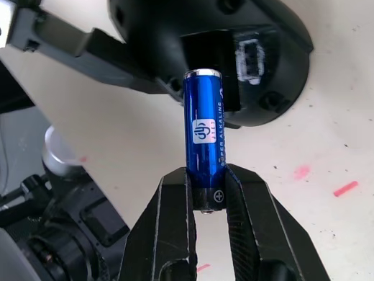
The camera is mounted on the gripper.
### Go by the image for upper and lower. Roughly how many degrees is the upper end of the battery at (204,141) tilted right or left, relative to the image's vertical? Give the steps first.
Ends: upper (199,68); lower (209,212)
Result: left by 4 degrees

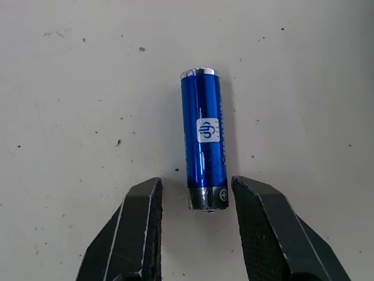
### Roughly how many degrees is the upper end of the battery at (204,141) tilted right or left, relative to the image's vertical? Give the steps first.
Ends: upper (197,68); lower (210,211)
Result: left by 5 degrees

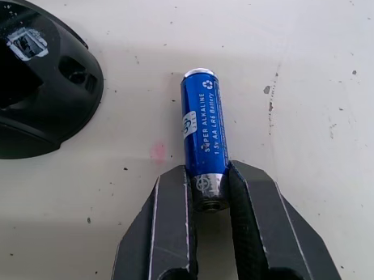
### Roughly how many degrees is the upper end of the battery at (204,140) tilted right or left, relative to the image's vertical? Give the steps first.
Ends: upper (196,68); lower (212,211)
Result: left by 6 degrees

